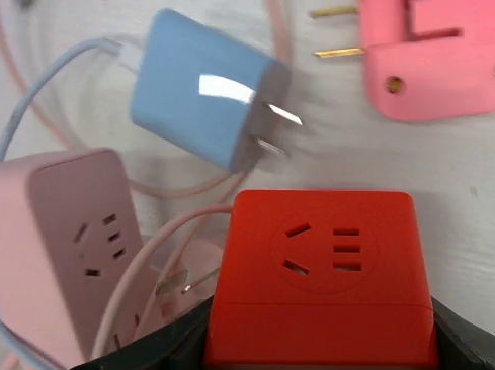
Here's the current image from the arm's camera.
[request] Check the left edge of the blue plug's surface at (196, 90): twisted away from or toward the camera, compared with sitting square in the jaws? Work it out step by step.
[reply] Normal (right, down, forward): x=-0.33, y=0.13, z=-0.94
Line between the fingertips: x=0.98, y=-0.02, z=-0.20
Result: away
